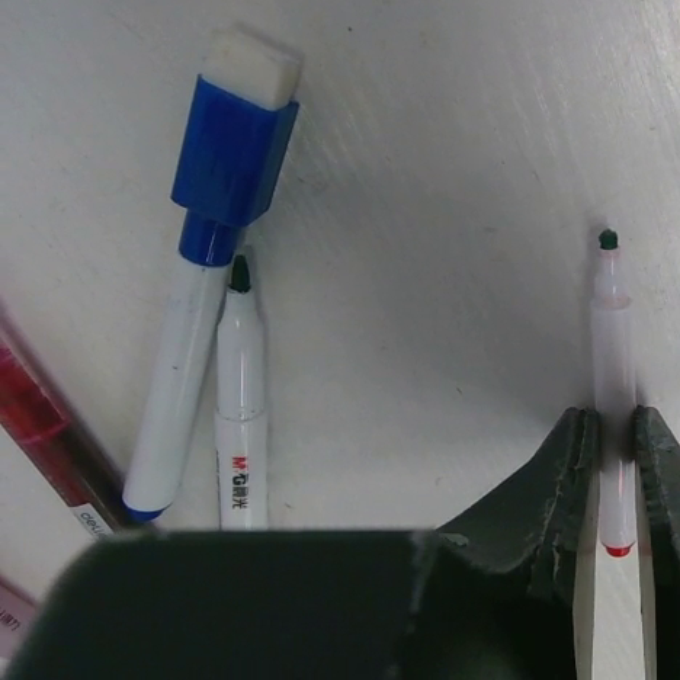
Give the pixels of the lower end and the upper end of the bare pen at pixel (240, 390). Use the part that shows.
(242, 531) and (240, 253)
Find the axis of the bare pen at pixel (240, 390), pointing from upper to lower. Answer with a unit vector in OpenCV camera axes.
[-0.05, 0.88, 0.48]
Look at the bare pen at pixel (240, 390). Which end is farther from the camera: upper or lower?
The lower end
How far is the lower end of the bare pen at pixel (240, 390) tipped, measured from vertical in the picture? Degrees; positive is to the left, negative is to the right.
0
